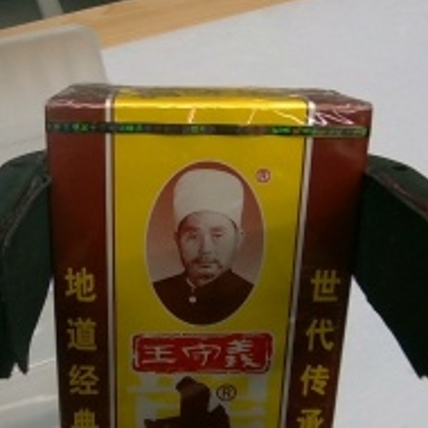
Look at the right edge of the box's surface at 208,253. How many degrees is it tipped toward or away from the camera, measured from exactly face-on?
Away by 7°.

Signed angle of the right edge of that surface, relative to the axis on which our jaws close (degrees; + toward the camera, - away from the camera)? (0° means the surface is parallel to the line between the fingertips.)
0

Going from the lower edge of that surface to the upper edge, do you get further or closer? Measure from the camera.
Closer.

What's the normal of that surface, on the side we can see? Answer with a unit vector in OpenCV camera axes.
[0.12, 0.30, -0.95]

